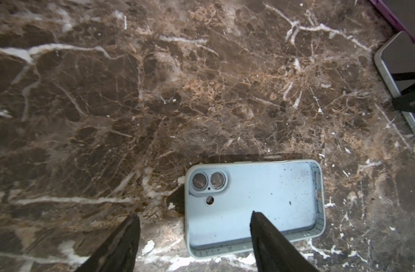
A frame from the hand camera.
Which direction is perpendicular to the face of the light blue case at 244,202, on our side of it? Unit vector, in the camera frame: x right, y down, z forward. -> [0.30, -0.07, -0.95]
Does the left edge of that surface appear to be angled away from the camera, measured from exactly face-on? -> nope
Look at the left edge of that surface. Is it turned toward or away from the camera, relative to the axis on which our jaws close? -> toward
